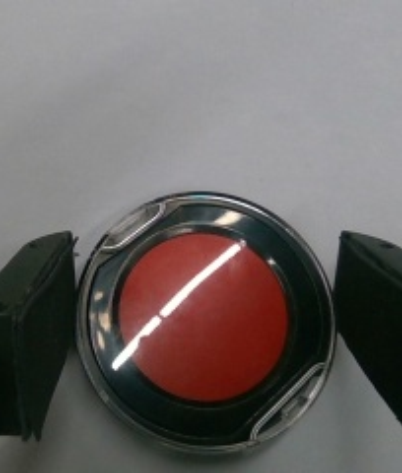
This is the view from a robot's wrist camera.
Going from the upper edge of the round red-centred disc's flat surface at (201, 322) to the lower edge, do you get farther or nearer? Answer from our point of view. nearer
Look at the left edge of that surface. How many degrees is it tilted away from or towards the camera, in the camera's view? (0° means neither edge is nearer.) towards by 7°
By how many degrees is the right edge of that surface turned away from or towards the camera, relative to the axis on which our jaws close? away by 1°
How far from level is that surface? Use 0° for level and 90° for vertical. 2°
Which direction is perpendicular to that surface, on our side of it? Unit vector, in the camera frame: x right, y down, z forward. [0.11, -0.35, -0.93]
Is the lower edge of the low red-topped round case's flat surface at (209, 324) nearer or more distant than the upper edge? nearer
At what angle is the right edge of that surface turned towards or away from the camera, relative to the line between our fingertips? away by 1°
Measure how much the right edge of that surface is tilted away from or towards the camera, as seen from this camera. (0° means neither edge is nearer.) away by 8°
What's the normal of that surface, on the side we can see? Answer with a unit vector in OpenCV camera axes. [0.11, -0.34, -0.93]
